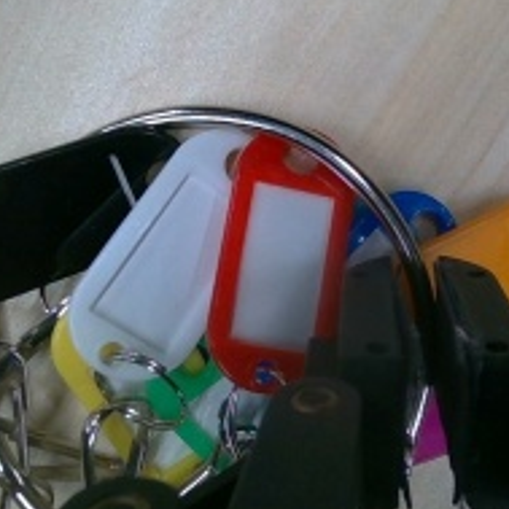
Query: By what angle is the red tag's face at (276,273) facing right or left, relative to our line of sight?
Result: 2 degrees right
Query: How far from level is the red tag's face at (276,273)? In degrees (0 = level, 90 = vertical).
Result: 9 degrees
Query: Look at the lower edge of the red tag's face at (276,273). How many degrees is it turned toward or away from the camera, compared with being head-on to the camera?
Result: 6 degrees away
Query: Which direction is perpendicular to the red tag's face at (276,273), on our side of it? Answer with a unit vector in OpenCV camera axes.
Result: (0.00, 0.07, -1.00)
